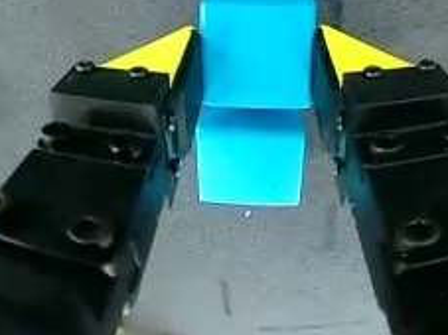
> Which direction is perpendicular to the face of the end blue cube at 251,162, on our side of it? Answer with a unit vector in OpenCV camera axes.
[-0.14, 0.60, -0.79]
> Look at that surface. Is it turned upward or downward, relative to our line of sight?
downward
